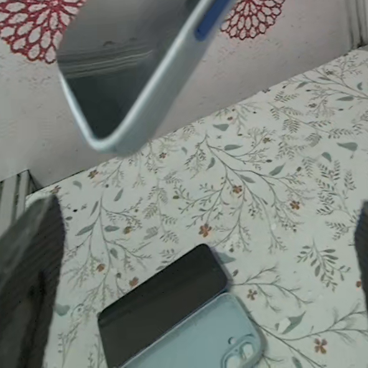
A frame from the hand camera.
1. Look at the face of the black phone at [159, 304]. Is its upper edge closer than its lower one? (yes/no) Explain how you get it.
Normal (right, down, forward): [-0.25, -0.72, -0.64]
Result: No
